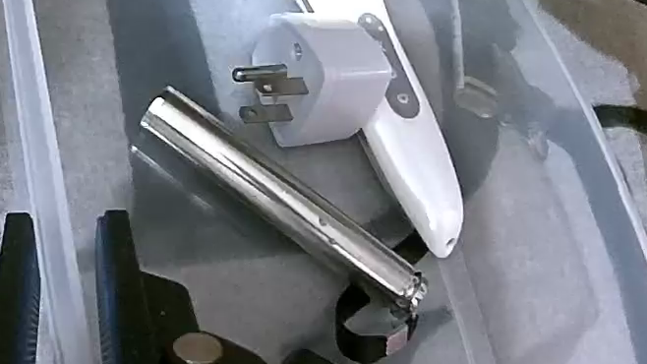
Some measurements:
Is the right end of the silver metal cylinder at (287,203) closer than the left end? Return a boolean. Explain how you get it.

Ends: right (422,301); left (149,105)
Axis, left to right (right, down, forward): [0.81, 0.57, 0.16]
Result: false

